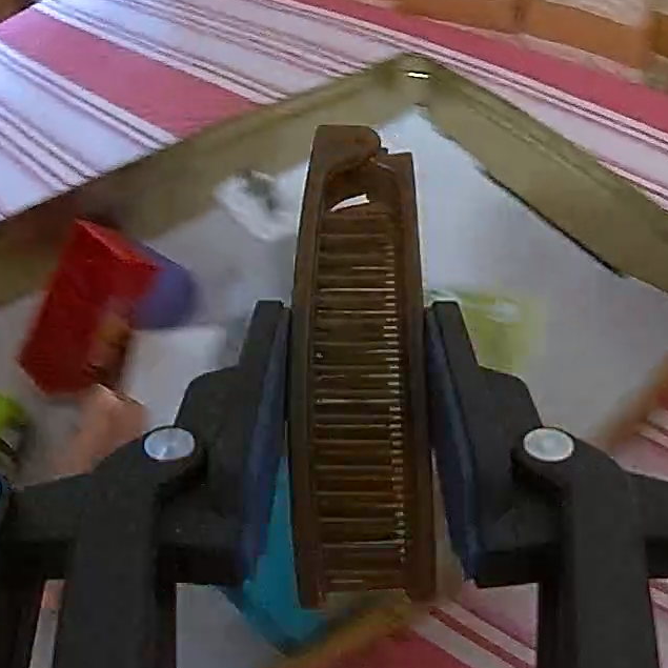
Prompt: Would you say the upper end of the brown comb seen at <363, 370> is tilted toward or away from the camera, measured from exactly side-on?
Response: away

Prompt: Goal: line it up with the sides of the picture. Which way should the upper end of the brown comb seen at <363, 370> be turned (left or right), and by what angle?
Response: 0°

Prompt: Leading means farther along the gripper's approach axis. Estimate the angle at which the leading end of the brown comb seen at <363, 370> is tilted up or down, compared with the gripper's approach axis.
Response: 37° up

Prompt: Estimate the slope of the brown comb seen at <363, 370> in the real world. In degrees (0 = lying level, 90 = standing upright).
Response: 13°

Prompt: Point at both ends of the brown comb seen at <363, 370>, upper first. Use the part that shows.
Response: <362, 124> and <363, 612>

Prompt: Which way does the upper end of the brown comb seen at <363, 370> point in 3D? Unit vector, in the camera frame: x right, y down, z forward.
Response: [0.02, -0.93, 0.38]

